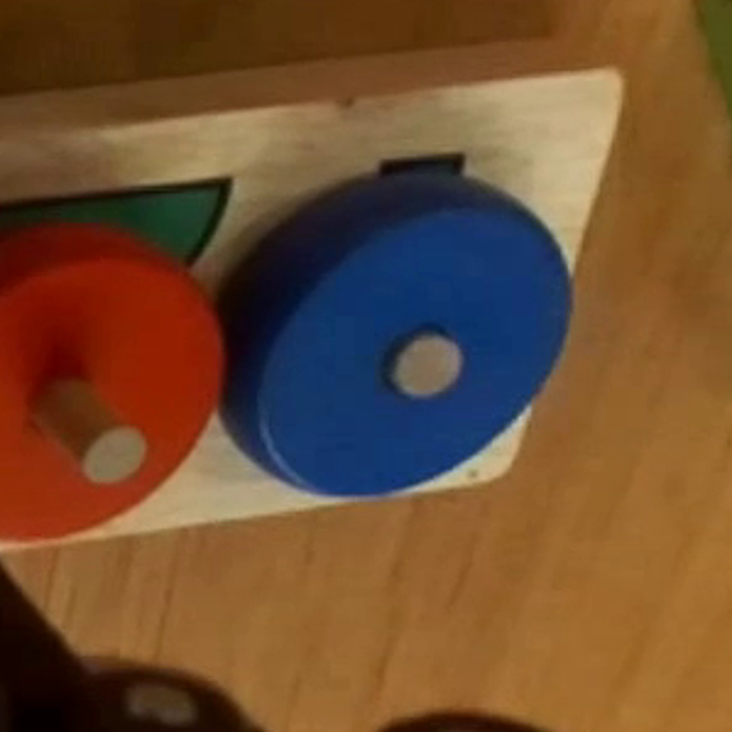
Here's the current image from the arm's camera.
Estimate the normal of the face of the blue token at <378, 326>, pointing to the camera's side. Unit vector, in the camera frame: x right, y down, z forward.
[0.51, 0.49, -0.71]

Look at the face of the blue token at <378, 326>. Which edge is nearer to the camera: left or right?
The left edge.

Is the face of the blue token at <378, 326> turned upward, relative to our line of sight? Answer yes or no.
No.

